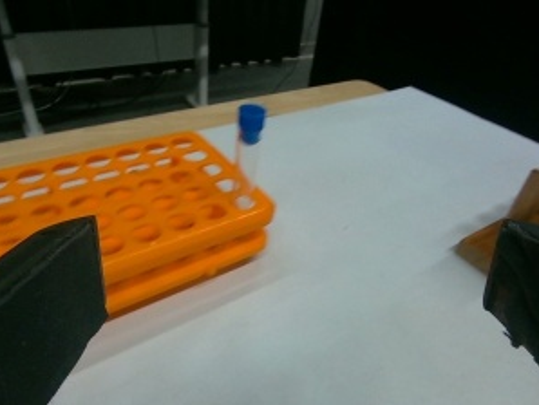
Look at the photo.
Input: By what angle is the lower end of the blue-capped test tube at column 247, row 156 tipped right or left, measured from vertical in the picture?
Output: 5° left
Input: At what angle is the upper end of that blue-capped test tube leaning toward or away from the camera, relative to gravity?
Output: 3° toward
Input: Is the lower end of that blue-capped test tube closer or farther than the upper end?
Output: farther
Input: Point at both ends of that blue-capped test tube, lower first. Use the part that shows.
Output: column 242, row 208 and column 252, row 103
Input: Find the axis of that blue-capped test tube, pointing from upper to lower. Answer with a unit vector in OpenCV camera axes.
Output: (-0.11, 0.77, 0.63)
